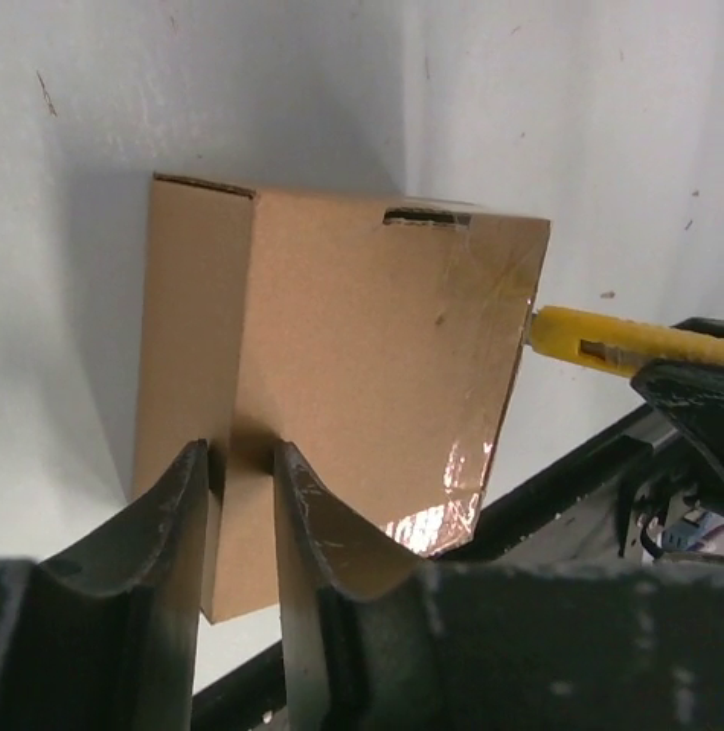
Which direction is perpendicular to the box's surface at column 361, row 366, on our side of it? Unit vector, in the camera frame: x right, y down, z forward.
x=0.64, y=0.33, z=-0.69

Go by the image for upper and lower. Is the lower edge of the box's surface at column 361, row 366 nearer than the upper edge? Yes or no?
No.

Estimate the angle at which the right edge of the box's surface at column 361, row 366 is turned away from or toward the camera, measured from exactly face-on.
43 degrees away.

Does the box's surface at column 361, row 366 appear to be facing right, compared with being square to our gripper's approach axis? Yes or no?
Yes.

